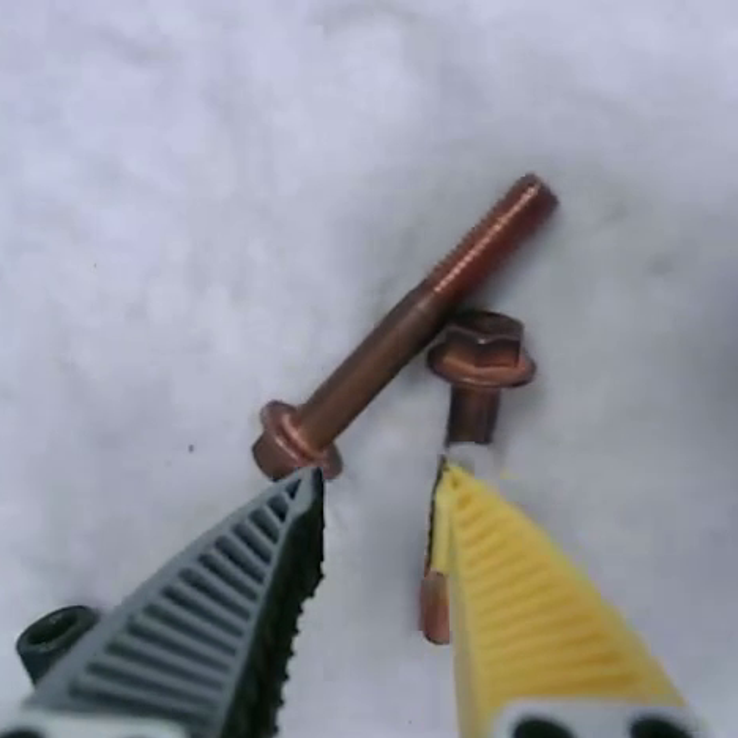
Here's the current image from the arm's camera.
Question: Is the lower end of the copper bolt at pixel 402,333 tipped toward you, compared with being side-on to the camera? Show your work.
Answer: Ends: lower 266,474; upper 544,185
Axis, upper to lower (right, down, forward): [-0.68, 0.70, 0.22]
Result: No.

